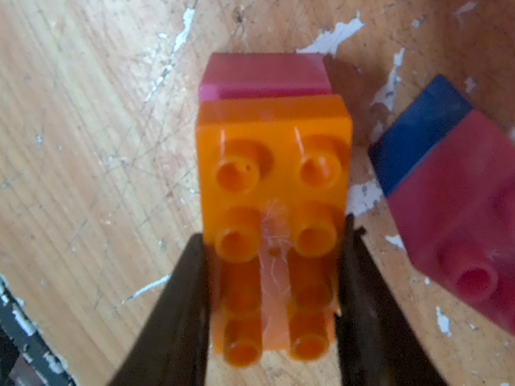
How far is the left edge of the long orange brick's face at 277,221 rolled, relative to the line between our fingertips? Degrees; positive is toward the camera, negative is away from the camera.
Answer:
3
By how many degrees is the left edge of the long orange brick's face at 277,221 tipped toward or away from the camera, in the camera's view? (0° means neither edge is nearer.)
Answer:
Toward the camera by 4°
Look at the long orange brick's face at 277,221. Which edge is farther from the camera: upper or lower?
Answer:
The lower edge
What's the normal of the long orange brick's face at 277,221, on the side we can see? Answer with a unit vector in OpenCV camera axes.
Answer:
[0.01, 0.55, -0.83]
